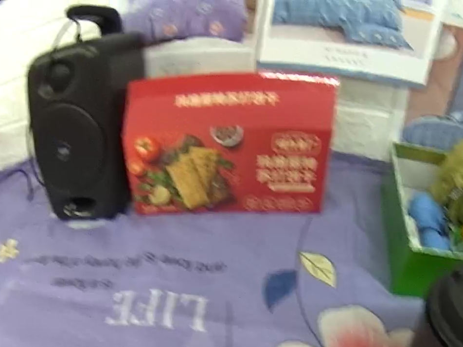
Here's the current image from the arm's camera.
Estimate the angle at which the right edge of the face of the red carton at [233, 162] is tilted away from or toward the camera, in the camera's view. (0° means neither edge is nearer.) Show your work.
Normal (right, down, forward): [-0.14, 0.45, -0.88]
Result: 9 deg toward
